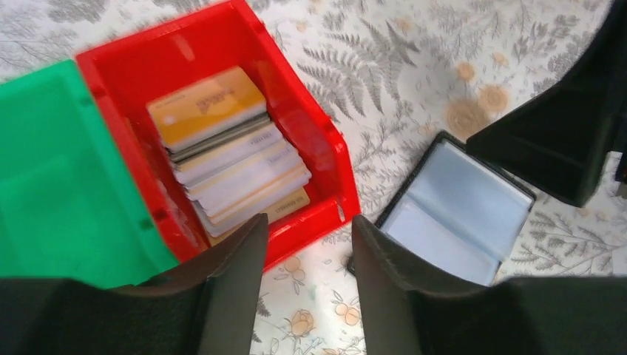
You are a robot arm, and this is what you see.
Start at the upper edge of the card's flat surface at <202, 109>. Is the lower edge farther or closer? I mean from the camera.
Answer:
Closer.
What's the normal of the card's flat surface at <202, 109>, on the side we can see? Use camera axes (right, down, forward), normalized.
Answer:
[0.02, -0.43, -0.90]
